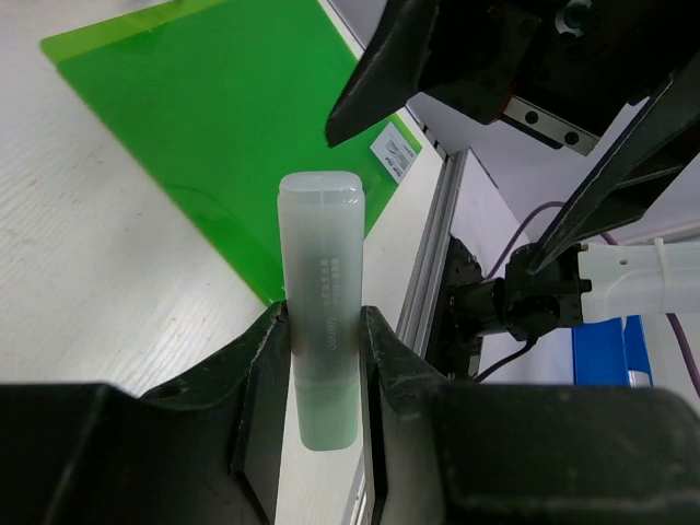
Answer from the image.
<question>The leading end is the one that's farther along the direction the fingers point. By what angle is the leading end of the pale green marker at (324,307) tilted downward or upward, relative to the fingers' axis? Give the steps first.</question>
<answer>Ends: upper (316,172); lower (332,449)
Axis, lower to upper (right, down, forward): [-0.02, -0.85, -0.52]
Fingers: [0.00, -0.77, 0.64]
Result: 71 degrees up.</answer>
